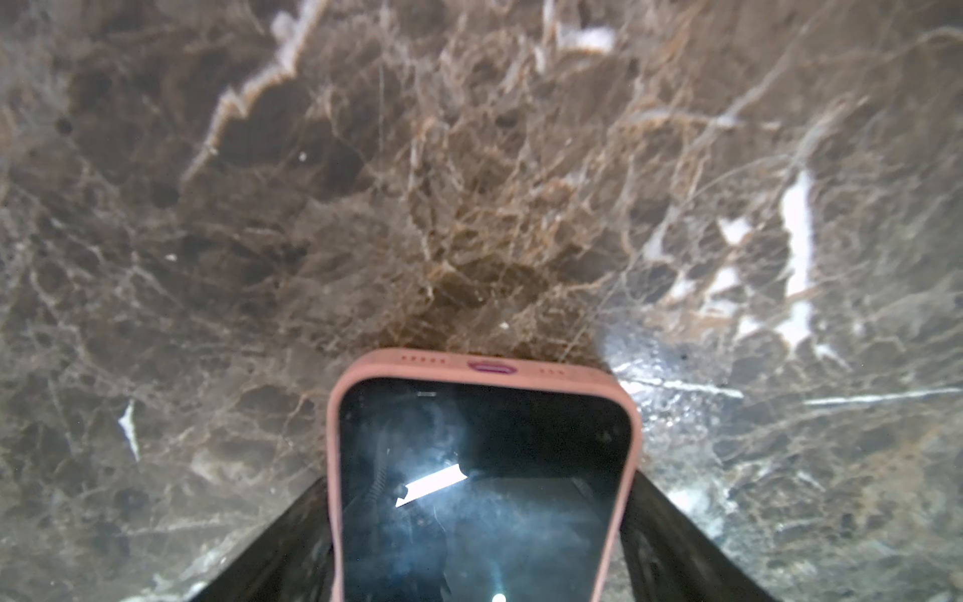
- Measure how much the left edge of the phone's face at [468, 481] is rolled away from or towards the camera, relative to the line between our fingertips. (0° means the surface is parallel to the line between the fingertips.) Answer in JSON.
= {"direction": "towards", "degrees": 2}
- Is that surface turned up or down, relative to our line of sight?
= down
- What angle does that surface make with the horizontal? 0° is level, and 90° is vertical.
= 3 degrees
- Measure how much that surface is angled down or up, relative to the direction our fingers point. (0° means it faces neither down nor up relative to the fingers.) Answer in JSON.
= {"direction": "up", "degrees": 9}
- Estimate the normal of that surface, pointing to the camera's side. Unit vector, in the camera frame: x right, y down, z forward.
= [0.04, 0.31, -0.95]
